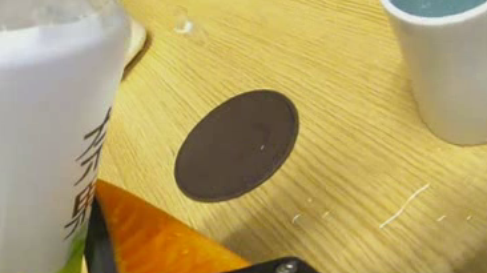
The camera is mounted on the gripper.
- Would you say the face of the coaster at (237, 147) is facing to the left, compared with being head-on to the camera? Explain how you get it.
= Normal (right, down, forward): [-0.51, -0.48, -0.72]
Result: Yep.
